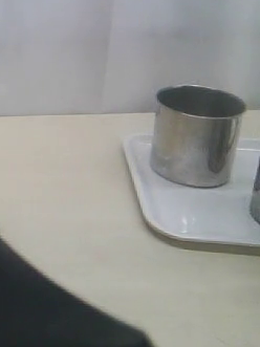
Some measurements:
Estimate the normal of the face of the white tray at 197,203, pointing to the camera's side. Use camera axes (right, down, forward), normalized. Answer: (0.13, -0.86, -0.49)
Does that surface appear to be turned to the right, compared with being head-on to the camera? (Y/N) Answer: Y
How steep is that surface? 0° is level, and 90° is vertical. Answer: 1°
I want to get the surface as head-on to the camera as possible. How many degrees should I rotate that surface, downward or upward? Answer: turn it 59° down
